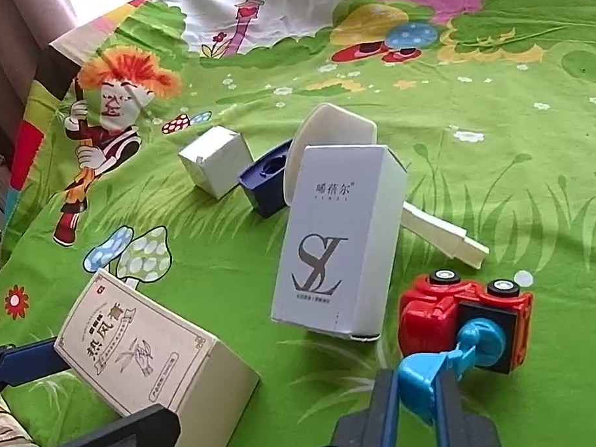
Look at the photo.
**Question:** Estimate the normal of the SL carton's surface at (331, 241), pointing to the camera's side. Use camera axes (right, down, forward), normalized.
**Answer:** x=-0.52, y=-0.26, z=-0.81

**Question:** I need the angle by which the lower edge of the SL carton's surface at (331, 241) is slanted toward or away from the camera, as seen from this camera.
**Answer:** 14° toward the camera

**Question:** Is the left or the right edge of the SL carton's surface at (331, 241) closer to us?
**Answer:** the right edge

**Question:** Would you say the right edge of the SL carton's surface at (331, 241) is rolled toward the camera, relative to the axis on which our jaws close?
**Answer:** yep

